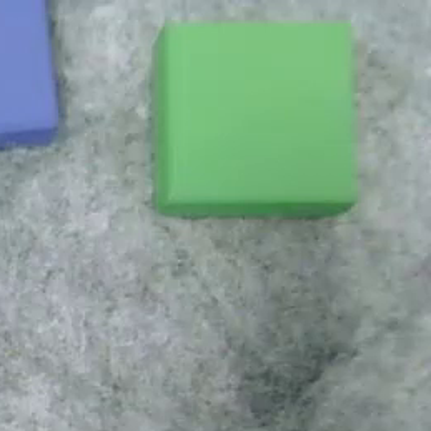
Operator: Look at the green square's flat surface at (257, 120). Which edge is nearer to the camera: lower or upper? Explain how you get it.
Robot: Normal (right, down, forward): [0.38, -0.29, -0.88]
Result: Lower
